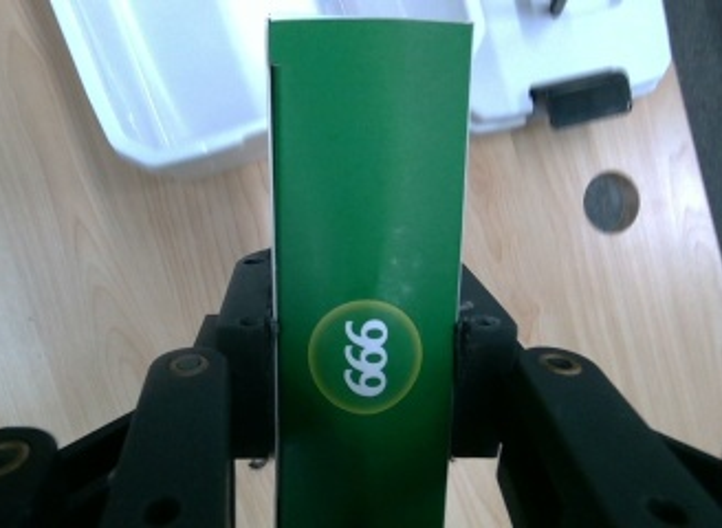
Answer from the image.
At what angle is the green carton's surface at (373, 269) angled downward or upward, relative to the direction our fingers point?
8° up
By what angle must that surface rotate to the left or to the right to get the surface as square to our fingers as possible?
turn it 2° right
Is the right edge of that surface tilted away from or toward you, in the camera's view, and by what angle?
6° away
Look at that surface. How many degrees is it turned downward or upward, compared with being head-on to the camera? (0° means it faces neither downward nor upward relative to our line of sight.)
11° down
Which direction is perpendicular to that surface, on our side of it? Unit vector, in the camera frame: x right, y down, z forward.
(0.08, 0.17, -0.98)
